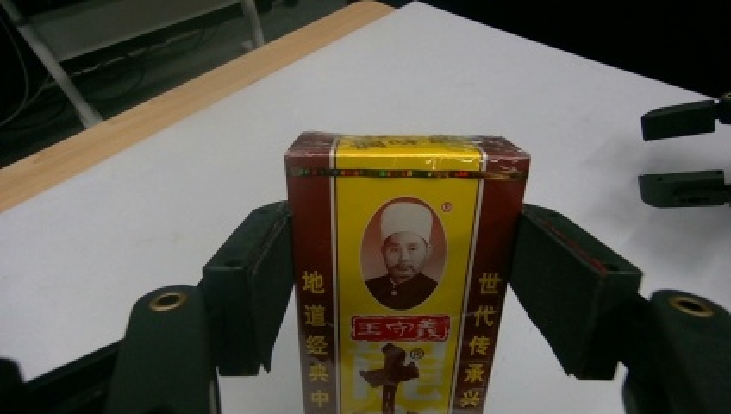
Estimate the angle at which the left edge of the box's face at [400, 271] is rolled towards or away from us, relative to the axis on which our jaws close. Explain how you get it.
Normal (right, down, forward): x=-0.01, y=0.33, z=-0.94
Line between the fingertips: x=1.00, y=0.00, z=0.00
Result: 0°

